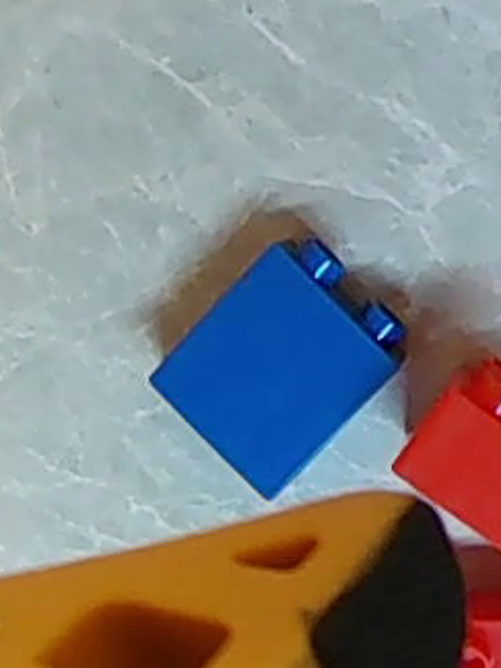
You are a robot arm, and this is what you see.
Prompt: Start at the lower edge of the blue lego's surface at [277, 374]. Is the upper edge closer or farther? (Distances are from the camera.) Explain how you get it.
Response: Normal (right, down, forward): x=-0.24, y=0.12, z=-0.96
Result: Closer.

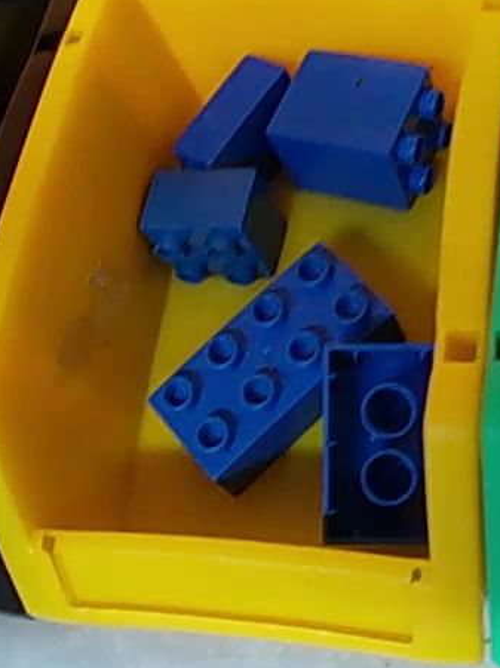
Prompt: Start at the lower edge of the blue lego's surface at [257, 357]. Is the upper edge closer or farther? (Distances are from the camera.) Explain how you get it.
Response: Normal (right, down, forward): x=-0.31, y=-0.36, z=-0.88
Result: Farther.

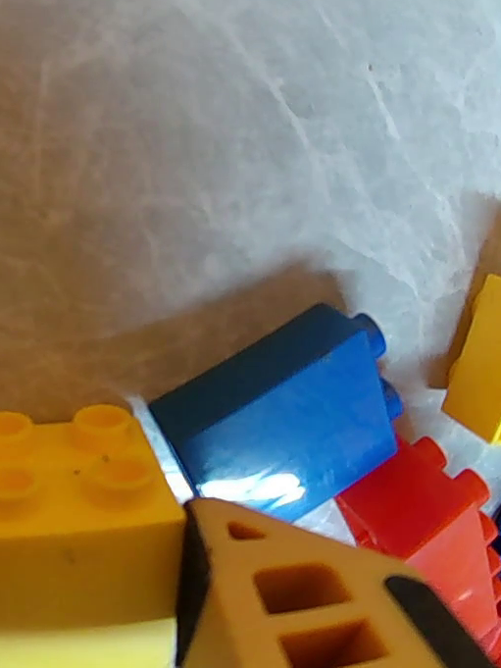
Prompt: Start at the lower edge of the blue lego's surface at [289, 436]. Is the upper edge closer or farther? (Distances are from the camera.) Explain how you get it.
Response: Normal (right, down, forward): x=0.39, y=0.34, z=-0.86
Result: Closer.

